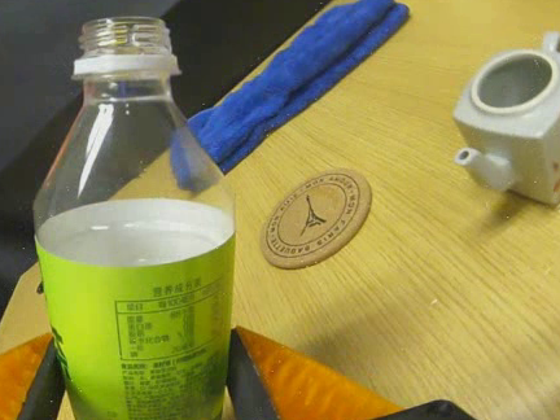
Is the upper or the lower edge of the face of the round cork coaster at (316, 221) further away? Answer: the upper edge
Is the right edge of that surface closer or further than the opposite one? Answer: closer
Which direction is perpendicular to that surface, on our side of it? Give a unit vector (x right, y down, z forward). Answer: x=-0.58, y=-0.63, z=-0.51
